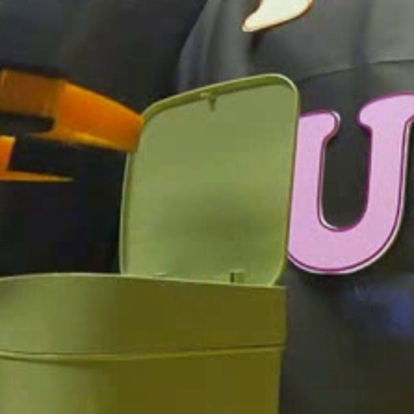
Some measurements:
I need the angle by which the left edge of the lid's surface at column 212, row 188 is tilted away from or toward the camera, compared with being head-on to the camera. Away by 42°
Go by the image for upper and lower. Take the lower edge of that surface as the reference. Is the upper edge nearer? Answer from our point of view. No
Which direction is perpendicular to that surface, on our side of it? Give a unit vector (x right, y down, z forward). x=-0.67, y=-0.12, z=-0.73
